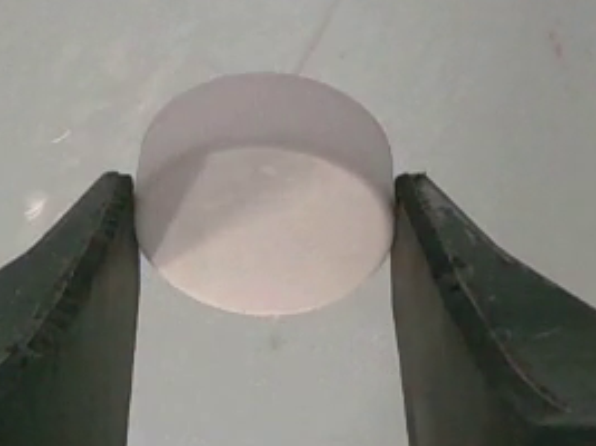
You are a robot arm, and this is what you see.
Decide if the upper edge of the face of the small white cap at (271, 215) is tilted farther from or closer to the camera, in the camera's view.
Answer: Closer
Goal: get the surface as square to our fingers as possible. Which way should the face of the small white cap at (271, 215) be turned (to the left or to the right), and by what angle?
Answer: Turn it right by 1°
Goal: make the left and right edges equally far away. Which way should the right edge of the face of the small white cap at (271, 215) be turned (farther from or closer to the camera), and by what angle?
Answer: Turn it farther from the camera by 2°
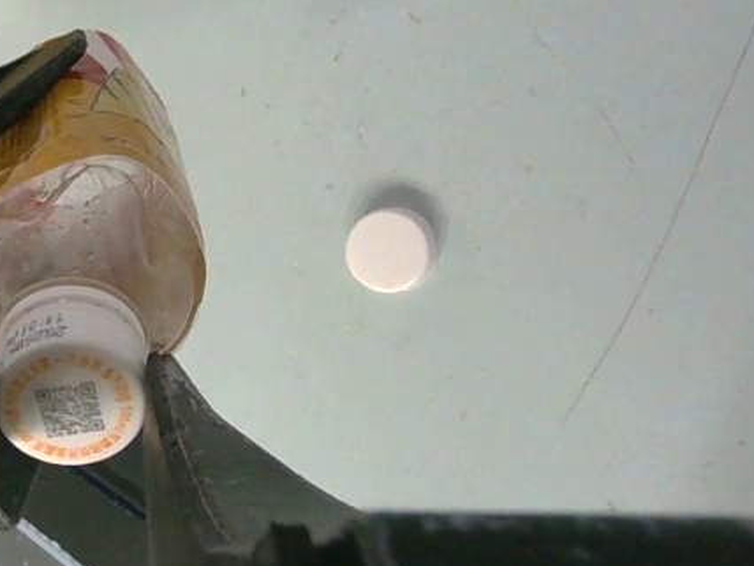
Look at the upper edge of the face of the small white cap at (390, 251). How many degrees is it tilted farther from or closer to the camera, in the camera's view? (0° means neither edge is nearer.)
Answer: Closer by 5°
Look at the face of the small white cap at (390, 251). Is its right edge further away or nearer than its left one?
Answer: Nearer
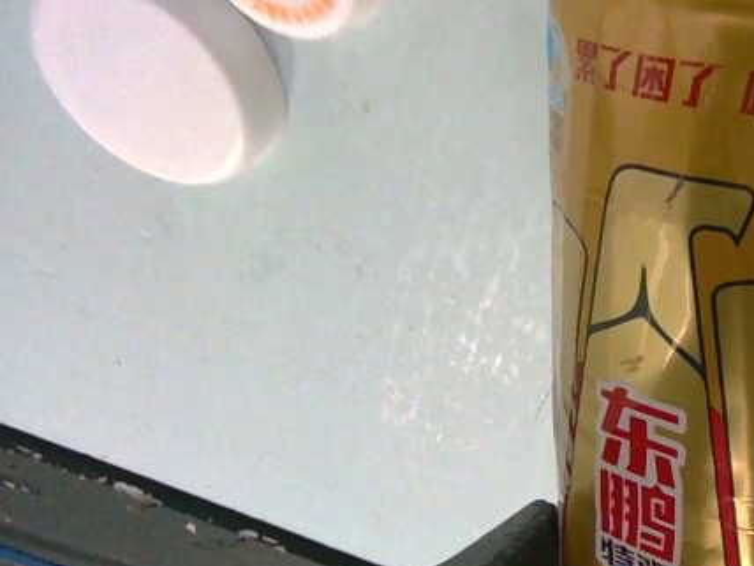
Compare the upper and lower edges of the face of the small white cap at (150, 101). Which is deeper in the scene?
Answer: Lower
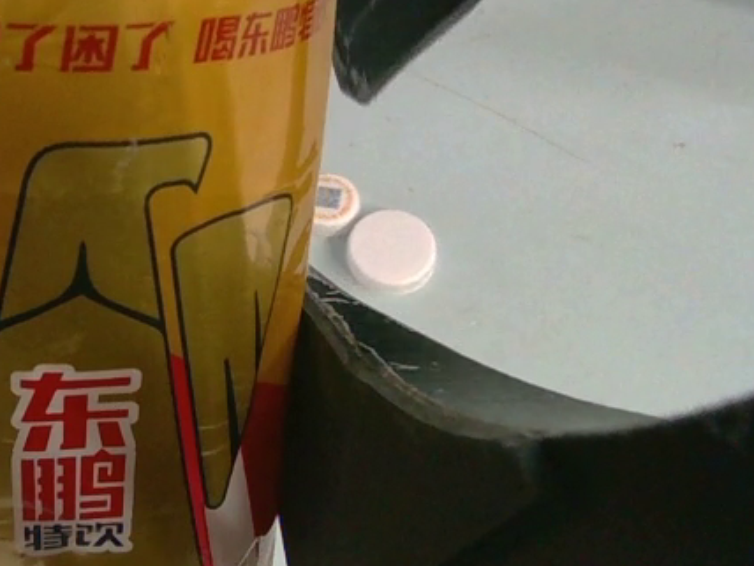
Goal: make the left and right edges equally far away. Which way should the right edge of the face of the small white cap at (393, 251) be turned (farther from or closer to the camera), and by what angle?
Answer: Turn it closer to the camera by 1°
